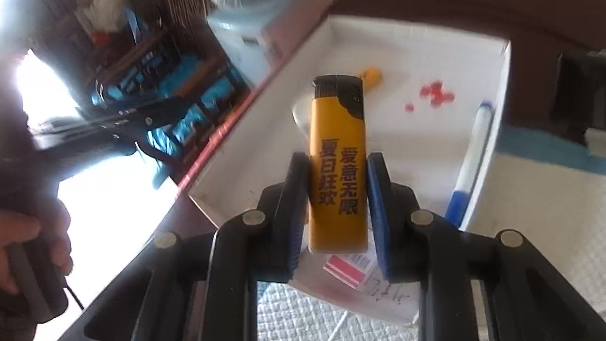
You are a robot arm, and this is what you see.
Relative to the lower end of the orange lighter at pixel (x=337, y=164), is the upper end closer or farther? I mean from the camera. Farther
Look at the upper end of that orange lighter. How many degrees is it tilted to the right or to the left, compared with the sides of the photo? Right by 1 deg
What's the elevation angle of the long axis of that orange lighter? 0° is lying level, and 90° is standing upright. 11 deg
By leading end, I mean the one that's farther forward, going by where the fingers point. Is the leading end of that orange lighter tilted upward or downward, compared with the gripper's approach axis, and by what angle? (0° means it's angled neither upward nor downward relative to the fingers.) Up by 42 deg
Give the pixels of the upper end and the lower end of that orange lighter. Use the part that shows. (x=339, y=74) and (x=335, y=253)
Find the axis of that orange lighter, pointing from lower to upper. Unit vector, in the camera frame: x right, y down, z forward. [0.07, -0.96, 0.27]
